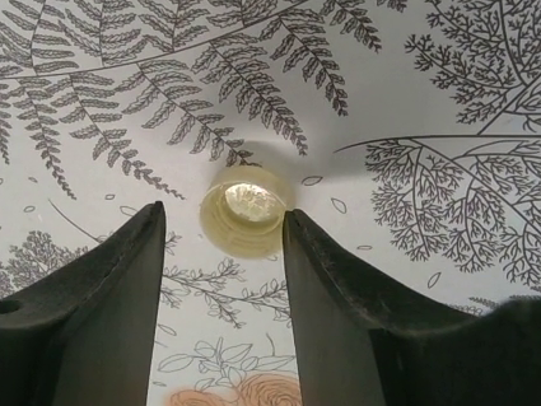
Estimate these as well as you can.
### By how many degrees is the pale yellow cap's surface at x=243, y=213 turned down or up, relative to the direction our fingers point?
Up by 28°.

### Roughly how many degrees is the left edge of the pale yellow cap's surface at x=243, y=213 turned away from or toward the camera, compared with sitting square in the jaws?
Away by 17°.

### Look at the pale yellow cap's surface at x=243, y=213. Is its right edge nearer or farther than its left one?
Nearer.

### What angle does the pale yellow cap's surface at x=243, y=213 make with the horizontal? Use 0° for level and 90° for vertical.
8°.

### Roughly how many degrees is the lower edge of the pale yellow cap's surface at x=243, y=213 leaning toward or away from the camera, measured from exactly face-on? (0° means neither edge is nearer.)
Away by 29°.

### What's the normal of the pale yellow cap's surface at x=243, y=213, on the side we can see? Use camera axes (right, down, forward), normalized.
(-0.23, 0.44, -0.87)

